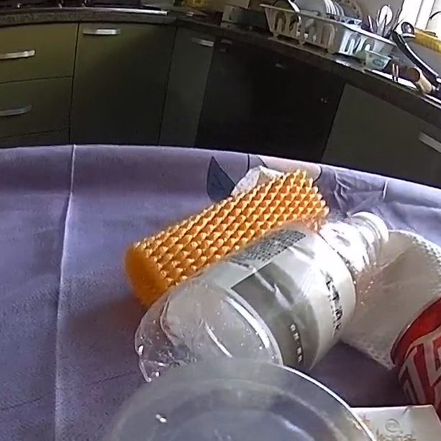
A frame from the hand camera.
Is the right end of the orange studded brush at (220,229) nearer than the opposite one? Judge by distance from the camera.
No.
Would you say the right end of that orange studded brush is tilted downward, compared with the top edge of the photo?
No.
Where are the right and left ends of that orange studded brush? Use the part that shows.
(315,182) and (128,281)
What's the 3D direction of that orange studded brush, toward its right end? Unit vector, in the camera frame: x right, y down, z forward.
x=0.70, y=-0.36, z=0.62
